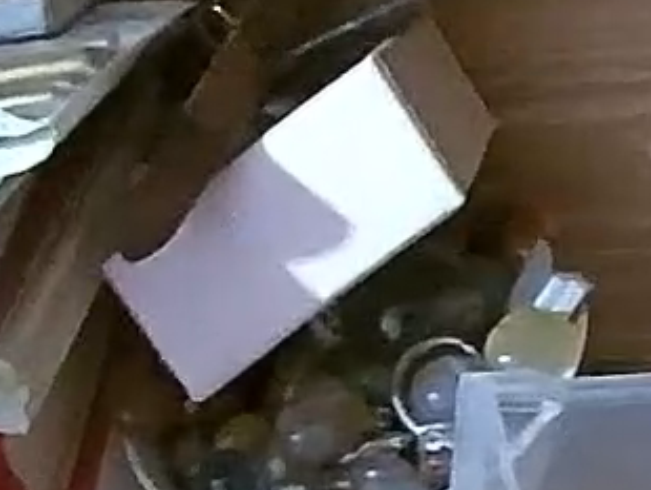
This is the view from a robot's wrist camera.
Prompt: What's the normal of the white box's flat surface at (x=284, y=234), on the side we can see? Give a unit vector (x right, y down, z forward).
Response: [-0.16, 0.33, -0.93]

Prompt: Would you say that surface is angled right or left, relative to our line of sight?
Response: Left

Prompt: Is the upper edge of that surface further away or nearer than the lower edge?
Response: Nearer

